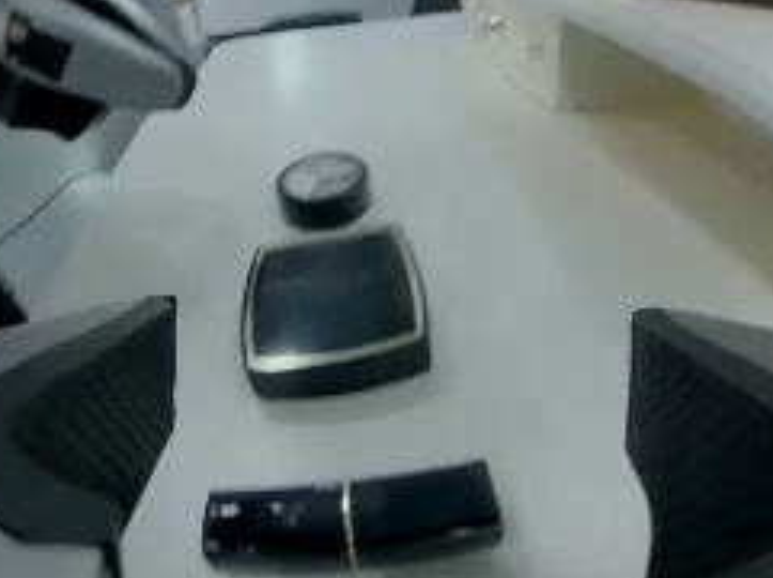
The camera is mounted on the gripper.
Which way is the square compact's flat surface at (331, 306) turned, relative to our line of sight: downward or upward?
up
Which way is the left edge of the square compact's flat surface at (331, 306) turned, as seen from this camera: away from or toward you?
away
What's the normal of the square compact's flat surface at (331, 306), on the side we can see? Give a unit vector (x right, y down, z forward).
(-0.11, -0.68, -0.73)
